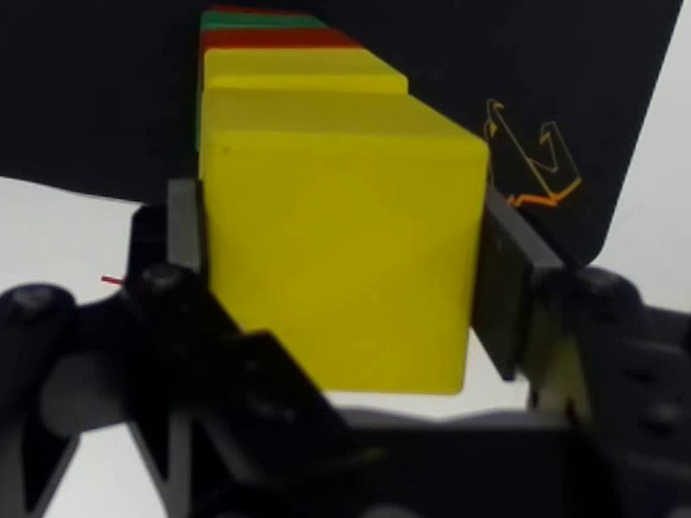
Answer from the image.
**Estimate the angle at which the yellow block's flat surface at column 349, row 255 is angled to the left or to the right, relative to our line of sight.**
5° right

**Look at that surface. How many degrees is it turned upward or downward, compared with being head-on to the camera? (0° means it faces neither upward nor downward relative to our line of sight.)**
19° down

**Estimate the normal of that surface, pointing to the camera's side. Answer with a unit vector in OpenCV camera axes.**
x=0.09, y=0.33, z=-0.94

